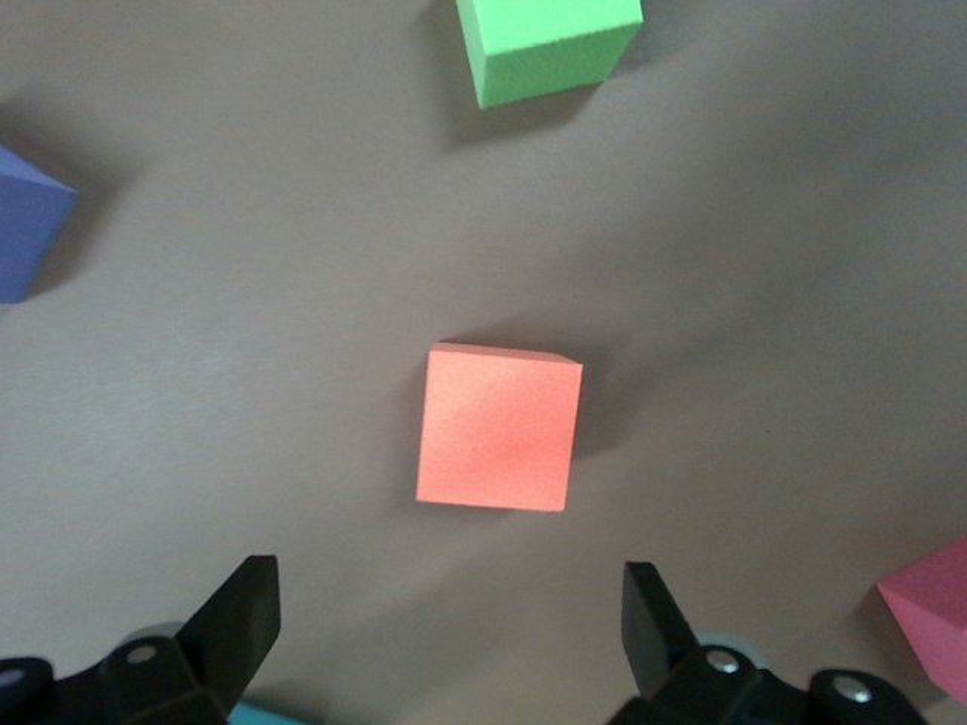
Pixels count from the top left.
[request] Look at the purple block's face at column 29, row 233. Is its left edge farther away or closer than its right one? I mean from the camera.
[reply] closer
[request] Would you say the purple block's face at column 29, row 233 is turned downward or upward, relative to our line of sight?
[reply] downward
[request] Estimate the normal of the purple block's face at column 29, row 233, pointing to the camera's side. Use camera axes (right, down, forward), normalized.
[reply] (0.83, 0.55, 0.07)
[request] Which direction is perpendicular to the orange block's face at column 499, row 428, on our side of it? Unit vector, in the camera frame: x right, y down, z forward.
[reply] (0.04, 0.10, -0.99)
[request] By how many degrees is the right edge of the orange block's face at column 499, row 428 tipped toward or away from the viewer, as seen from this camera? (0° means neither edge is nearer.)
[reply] 4 degrees away from the viewer
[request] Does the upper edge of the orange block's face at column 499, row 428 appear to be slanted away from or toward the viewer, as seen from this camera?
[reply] toward the viewer
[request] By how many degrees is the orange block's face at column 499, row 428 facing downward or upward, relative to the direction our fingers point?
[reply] 1 degree downward
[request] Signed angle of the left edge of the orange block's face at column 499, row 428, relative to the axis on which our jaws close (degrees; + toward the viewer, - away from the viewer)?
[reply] 3
